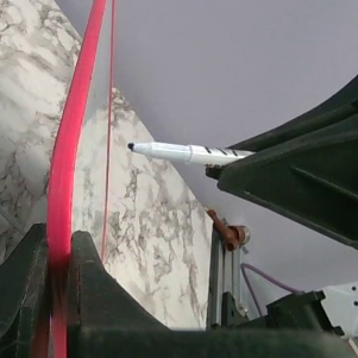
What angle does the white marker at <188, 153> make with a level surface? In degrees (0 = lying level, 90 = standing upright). 41°
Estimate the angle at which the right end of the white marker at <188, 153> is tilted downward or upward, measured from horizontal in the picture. 5° downward
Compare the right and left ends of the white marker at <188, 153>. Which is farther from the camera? the right end
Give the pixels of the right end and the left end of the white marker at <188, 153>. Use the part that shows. <252, 160> and <128, 148>
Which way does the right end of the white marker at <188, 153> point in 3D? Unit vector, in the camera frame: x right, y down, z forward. [0.95, 0.09, 0.31]
